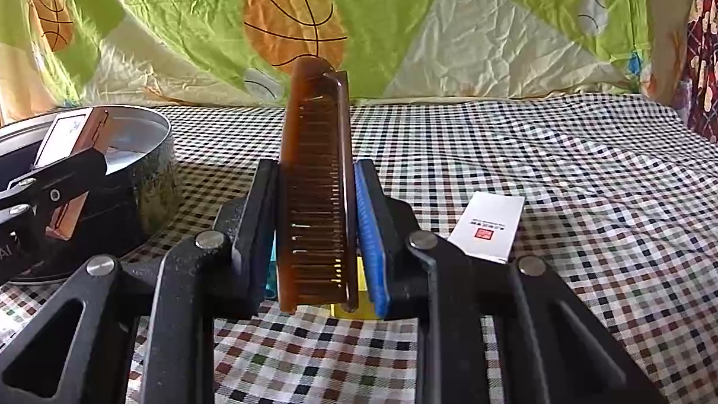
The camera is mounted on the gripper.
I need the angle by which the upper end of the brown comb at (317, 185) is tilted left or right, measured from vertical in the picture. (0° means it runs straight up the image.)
1° right
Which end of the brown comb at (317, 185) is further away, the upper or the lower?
the upper end
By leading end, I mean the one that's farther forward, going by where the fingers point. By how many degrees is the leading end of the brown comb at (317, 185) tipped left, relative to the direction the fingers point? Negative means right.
-2
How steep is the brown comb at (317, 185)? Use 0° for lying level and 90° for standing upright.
37°
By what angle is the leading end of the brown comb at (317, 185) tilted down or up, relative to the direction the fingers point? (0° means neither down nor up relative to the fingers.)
34° up
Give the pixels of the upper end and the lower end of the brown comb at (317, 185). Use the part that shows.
(320, 56) and (314, 313)
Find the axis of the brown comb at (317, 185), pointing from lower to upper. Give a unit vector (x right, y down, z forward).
(-0.04, -0.93, 0.36)
